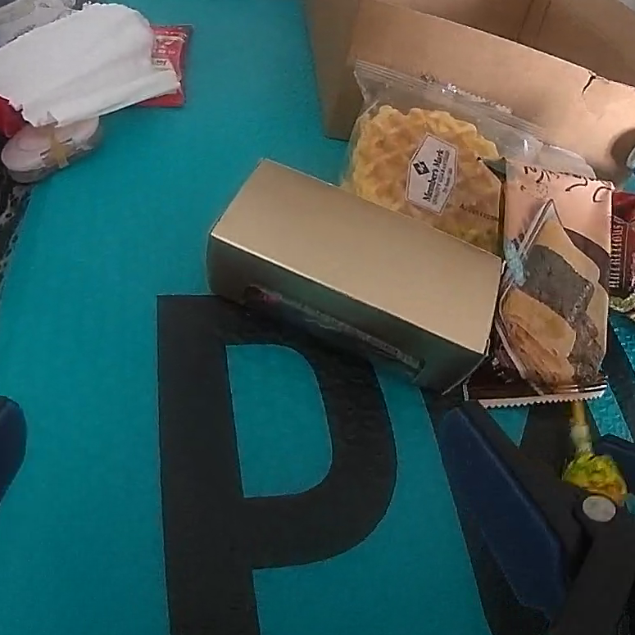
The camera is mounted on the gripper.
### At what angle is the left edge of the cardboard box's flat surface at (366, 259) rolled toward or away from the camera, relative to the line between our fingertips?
0 degrees

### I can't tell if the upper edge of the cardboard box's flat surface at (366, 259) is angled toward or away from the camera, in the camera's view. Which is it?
Away from the camera

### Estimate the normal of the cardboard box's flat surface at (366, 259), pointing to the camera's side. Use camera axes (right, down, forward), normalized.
(0.17, -0.44, -0.88)

